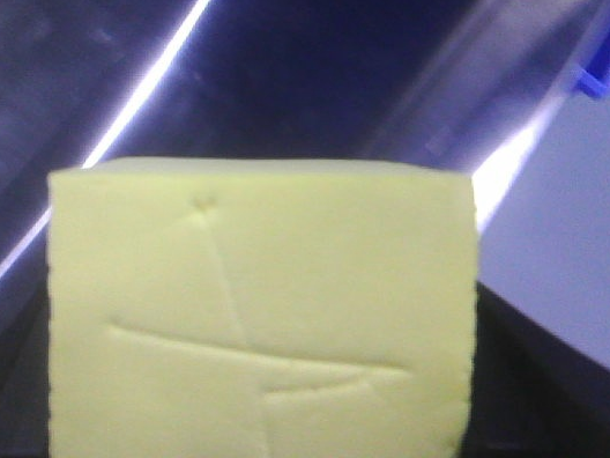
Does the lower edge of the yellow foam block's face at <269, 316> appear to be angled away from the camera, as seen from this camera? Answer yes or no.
Yes
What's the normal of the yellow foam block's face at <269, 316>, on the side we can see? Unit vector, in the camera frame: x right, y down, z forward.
x=0.08, y=0.10, z=-0.99
